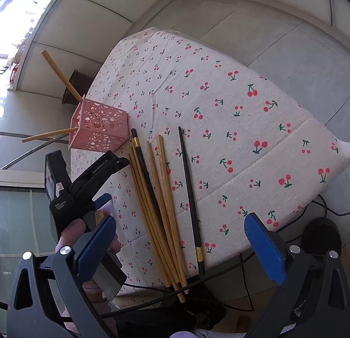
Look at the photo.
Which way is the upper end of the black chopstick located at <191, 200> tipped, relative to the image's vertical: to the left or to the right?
Left
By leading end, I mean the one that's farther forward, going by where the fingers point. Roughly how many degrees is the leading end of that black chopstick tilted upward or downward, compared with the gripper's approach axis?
Up by 64°
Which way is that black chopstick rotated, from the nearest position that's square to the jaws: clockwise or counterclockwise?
CCW
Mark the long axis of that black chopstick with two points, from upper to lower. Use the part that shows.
<179, 126> and <202, 274>
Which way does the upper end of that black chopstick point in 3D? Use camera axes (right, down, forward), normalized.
(-0.14, -0.97, 0.22)
